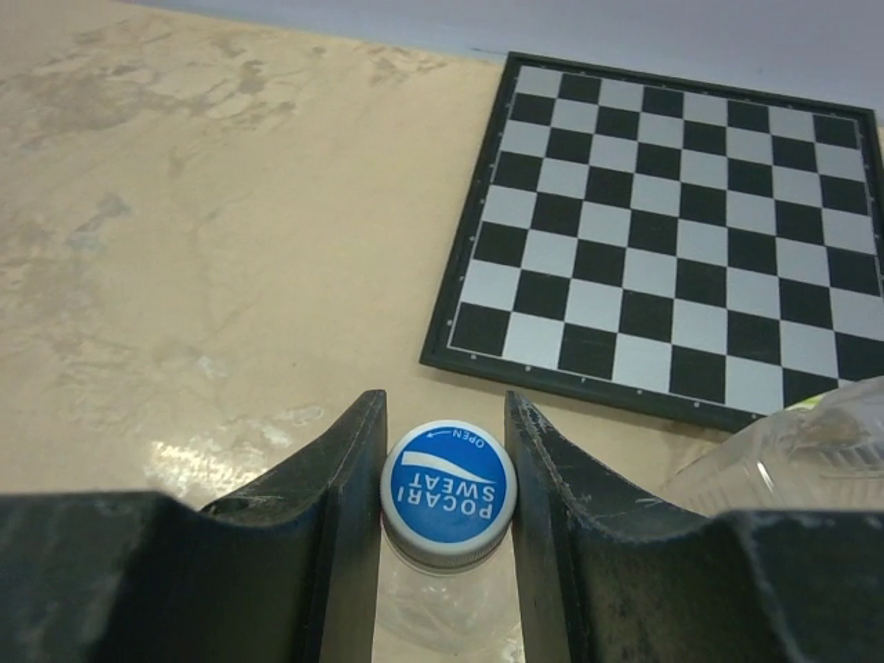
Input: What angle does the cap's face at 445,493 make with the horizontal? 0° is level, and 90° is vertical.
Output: 4 degrees
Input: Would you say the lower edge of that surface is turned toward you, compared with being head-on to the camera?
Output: yes
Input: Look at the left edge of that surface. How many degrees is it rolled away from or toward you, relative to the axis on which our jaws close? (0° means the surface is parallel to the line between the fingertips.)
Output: 1 degree away
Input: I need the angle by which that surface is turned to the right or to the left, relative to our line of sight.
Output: 1 degree left
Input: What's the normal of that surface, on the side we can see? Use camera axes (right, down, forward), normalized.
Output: [-0.03, -0.52, -0.85]
